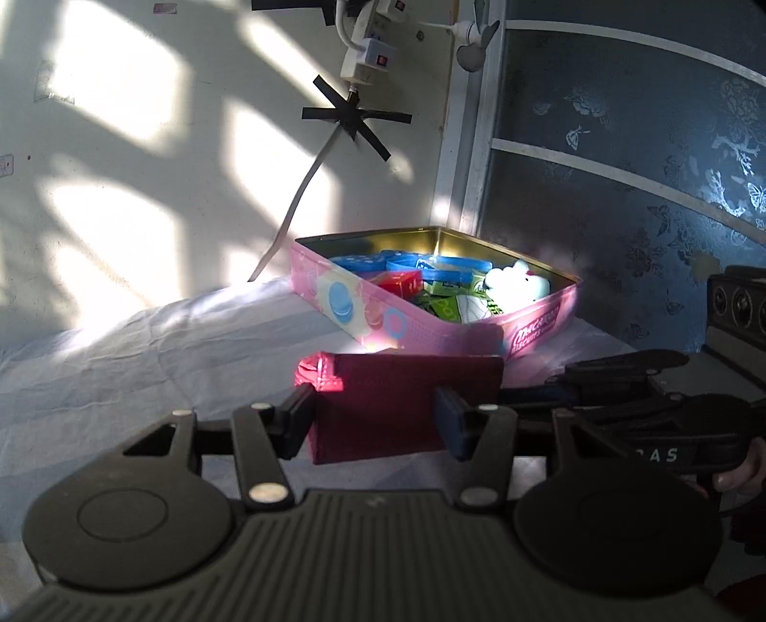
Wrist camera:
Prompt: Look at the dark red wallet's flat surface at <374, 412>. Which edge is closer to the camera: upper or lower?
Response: upper

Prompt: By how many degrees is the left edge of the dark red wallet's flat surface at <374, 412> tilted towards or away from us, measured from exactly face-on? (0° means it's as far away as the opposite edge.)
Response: towards by 15°

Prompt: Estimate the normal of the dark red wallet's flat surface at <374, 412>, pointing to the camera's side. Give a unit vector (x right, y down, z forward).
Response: [0.26, 0.12, -0.96]

